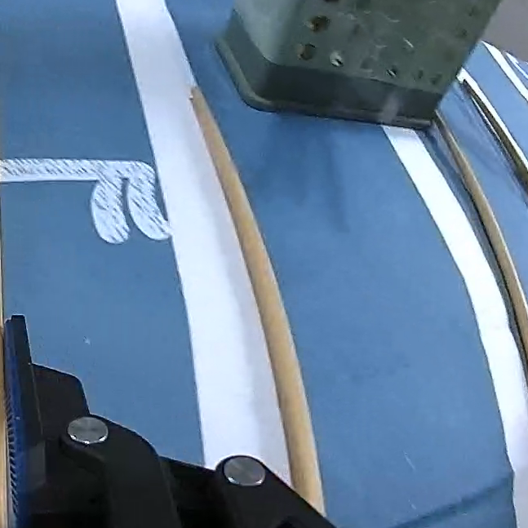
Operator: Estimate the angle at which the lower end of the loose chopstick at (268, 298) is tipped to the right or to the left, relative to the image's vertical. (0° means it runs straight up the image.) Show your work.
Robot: Ends: lower (309, 515); upper (194, 87)
Result: 15° right
